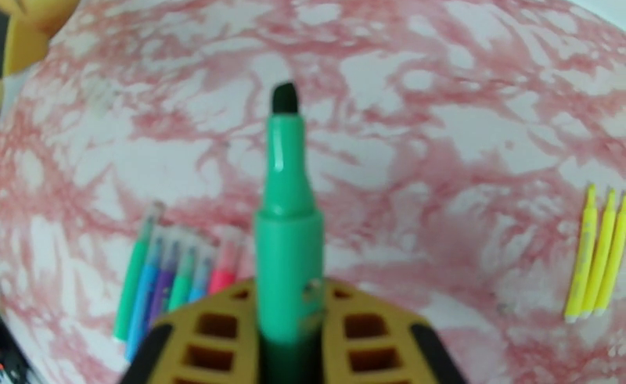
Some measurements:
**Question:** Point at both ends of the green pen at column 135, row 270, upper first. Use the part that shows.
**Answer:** column 156, row 200 and column 119, row 339

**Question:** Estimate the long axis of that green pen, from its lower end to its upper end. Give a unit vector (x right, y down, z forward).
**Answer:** x=0.17, y=-0.92, z=0.34

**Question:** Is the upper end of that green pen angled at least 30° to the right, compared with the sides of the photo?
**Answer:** nope

